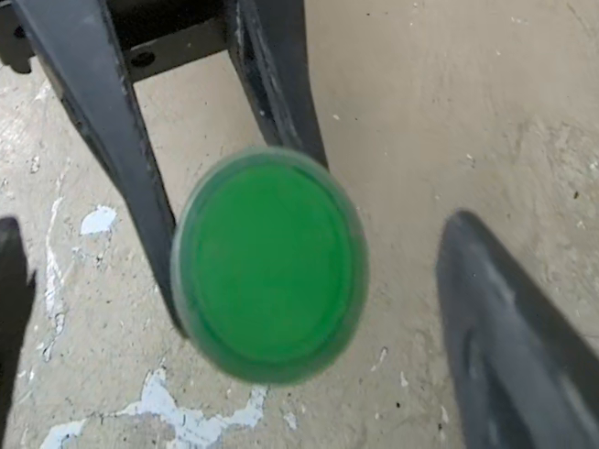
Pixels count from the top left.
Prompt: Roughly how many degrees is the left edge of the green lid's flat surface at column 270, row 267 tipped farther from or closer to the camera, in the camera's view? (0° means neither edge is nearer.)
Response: Closer by 4°.

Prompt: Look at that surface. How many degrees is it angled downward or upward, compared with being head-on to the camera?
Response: Up by 3°.

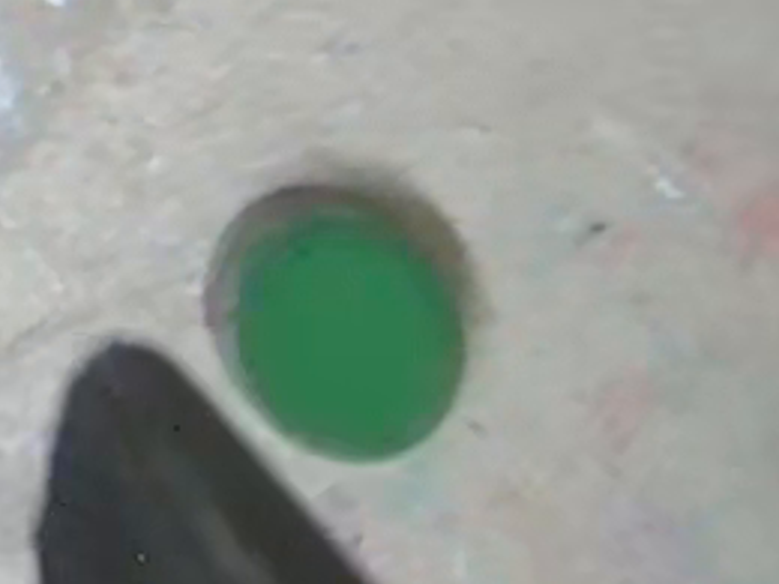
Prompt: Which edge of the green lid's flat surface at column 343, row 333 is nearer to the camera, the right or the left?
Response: Left.

